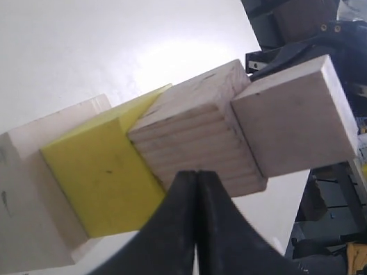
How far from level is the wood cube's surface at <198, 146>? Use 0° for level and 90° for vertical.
90°

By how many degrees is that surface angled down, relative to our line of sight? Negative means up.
35

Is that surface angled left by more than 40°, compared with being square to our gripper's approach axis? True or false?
false

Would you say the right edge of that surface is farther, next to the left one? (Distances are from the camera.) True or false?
false

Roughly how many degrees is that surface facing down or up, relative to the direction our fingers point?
8° down

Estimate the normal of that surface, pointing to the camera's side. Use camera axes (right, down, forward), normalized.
[-0.34, 0.52, -0.78]

